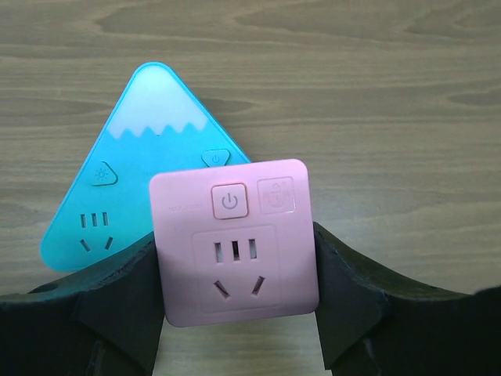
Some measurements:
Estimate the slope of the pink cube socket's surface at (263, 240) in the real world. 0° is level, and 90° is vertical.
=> 12°
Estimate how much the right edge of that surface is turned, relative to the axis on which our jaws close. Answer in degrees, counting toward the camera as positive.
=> 1
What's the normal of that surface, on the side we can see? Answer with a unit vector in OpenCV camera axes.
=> x=-0.03, y=0.02, z=-1.00
